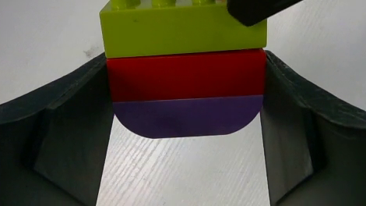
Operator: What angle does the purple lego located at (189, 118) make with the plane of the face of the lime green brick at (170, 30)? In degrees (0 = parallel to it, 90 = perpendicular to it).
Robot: 0°.
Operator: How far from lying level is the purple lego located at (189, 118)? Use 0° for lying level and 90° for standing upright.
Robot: 12°.
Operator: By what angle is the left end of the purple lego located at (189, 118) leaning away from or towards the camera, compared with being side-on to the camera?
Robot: 0°.
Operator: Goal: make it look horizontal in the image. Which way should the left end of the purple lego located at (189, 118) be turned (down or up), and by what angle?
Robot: Turn it 3° up.
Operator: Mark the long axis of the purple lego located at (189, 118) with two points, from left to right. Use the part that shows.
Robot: (113, 121) and (264, 114)
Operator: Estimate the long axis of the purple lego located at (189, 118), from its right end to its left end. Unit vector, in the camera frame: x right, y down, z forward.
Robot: [-1.00, 0.04, 0.02]
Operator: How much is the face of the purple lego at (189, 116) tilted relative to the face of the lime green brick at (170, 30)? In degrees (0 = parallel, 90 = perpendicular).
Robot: 4°.
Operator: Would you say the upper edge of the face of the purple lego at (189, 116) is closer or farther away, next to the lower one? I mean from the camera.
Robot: Closer.
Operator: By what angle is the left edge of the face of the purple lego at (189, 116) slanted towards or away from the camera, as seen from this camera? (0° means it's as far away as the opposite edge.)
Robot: 2° towards.
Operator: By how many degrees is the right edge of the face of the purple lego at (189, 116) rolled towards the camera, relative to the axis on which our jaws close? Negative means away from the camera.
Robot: -3
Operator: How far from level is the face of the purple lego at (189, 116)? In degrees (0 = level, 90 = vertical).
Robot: 39°.
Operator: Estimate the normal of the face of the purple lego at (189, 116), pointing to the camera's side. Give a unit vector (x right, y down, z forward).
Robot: [0.01, 0.57, -0.82]
